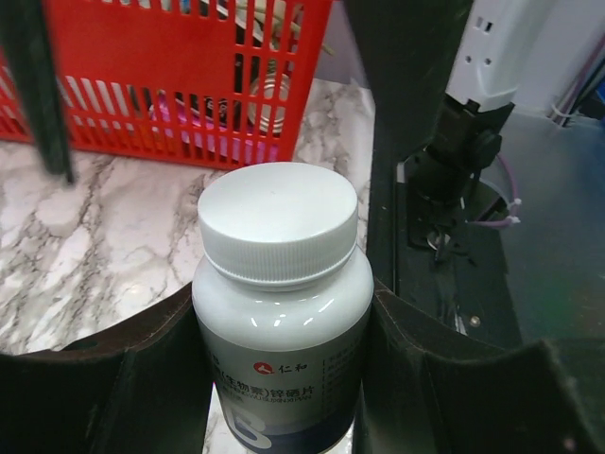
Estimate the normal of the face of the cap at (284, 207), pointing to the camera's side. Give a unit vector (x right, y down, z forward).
(0.00, -0.82, -0.58)

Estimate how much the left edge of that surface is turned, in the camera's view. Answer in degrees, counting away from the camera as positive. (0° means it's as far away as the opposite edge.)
3

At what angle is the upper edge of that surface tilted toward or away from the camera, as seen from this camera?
58 degrees away from the camera

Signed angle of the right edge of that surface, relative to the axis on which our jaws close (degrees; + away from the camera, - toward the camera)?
0

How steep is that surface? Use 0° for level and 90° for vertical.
15 degrees

